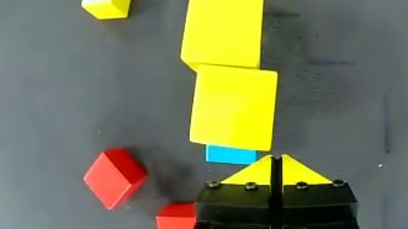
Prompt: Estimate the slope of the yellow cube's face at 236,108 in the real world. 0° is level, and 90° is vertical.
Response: 2 degrees

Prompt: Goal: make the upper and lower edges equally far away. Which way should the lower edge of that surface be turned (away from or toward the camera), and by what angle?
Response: turn it away from the camera by 1 degree

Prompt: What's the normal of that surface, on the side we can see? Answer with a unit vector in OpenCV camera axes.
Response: x=-0.21, y=0.00, z=-0.98

